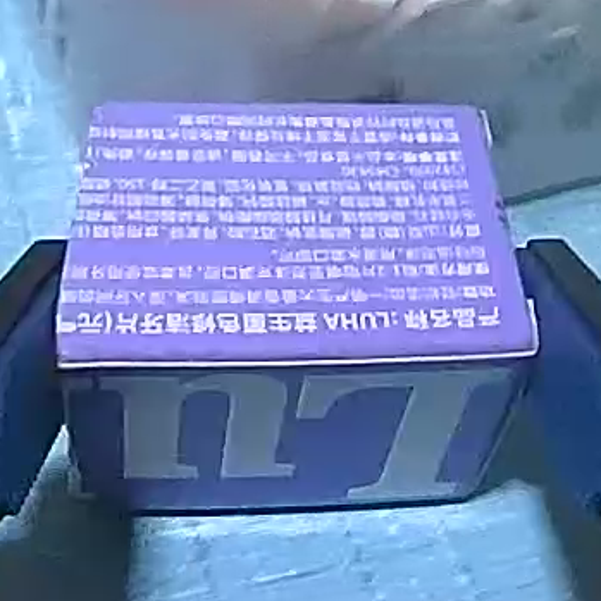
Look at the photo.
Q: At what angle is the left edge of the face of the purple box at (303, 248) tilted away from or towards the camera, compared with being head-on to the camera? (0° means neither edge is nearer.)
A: Towards by 6°
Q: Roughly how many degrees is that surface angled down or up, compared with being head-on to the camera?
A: Up by 41°
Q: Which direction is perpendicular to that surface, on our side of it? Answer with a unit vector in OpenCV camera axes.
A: [0.08, -0.62, -0.78]
